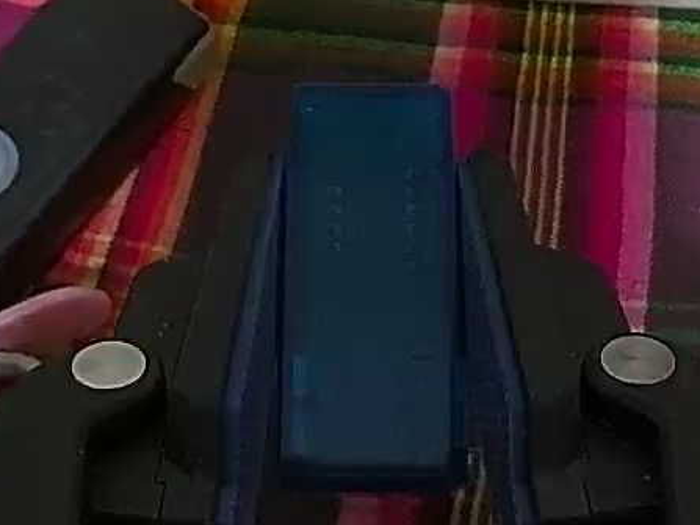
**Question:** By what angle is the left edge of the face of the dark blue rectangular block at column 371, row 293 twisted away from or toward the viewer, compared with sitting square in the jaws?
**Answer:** 5 degrees away from the viewer

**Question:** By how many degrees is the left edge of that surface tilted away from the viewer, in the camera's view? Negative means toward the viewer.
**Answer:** 4

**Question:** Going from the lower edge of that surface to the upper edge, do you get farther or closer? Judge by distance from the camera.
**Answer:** Farther

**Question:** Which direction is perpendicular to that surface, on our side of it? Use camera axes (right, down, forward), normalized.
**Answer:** [-0.08, -0.35, -0.93]

